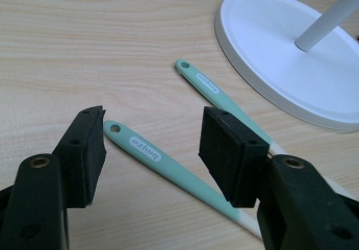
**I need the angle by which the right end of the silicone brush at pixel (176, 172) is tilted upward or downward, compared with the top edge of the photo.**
35° down.

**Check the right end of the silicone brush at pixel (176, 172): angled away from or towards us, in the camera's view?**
Away.

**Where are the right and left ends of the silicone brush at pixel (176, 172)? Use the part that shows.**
(263, 233) and (104, 122)

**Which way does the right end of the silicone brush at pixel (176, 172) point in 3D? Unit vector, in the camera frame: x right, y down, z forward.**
(0.82, 0.57, 0.08)

